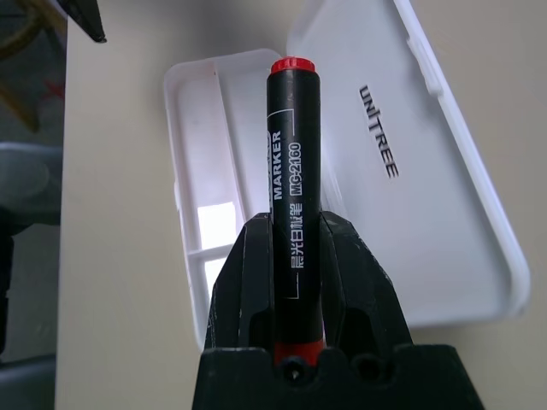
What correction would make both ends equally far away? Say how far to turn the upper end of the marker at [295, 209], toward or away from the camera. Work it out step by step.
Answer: Ends: upper [288, 57]; lower [301, 364]
Axis, lower to upper (right, down, forward): (-0.04, -1.00, 0.07)
Result: Turn it 4° toward the camera.
